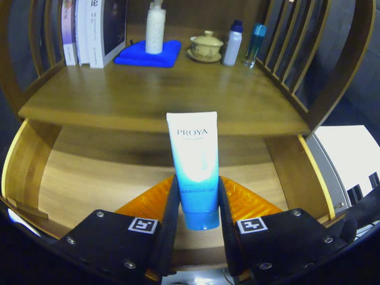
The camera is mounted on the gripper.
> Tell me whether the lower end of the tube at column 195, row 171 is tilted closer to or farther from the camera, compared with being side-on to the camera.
Farther.
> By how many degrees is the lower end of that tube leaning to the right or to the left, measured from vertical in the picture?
Right by 6 degrees.
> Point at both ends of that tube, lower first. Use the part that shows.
column 202, row 230 and column 190, row 111
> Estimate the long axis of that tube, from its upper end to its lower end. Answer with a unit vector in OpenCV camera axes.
(0.08, 0.98, 0.16)
